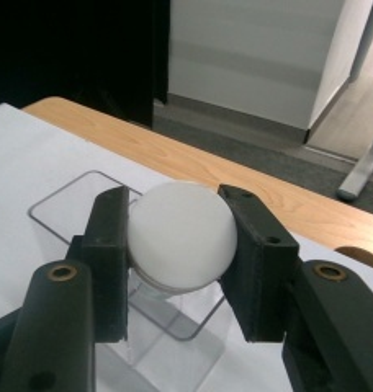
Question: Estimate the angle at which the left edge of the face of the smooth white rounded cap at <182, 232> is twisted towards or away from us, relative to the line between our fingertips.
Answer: 1° away from us

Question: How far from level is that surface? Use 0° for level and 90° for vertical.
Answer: 24°

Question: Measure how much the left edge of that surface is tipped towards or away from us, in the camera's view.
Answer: 6° towards us

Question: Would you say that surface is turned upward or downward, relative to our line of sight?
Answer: Upward

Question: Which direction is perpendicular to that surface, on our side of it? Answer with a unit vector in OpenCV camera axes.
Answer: (0.10, -0.43, -0.90)

